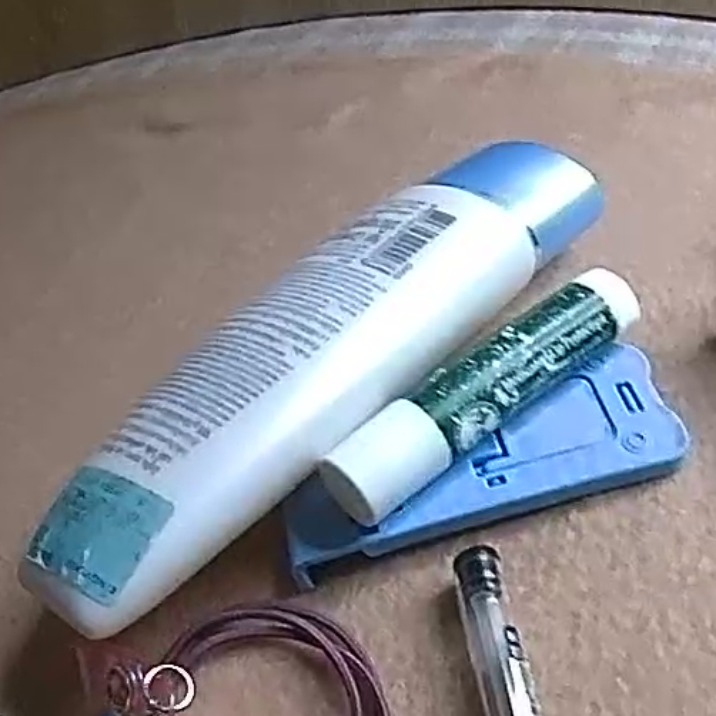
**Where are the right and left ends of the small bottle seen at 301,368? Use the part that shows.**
576,154 and 58,618

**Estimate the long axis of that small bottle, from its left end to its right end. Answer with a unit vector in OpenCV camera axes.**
(0.67, -0.60, 0.44)

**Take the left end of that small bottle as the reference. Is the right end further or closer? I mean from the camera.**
further

